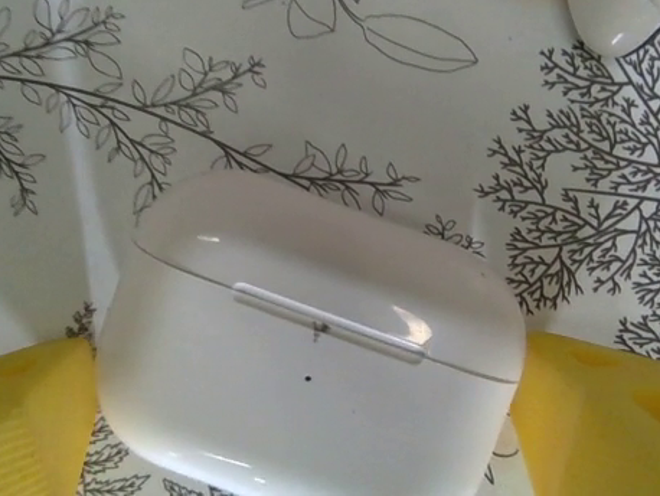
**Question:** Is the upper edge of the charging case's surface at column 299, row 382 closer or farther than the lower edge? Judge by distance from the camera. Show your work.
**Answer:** Normal (right, down, forward): x=0.06, y=0.12, z=-0.99
Result: closer

